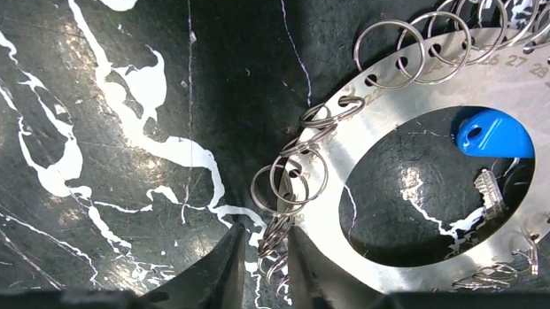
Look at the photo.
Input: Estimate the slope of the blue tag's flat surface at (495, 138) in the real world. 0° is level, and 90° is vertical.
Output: 2 degrees.
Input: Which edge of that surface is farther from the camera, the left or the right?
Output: The right edge.
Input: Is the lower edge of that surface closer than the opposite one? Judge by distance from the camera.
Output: Nope.
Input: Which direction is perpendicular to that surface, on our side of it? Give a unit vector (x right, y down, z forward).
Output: (0.12, 0.50, -0.86)
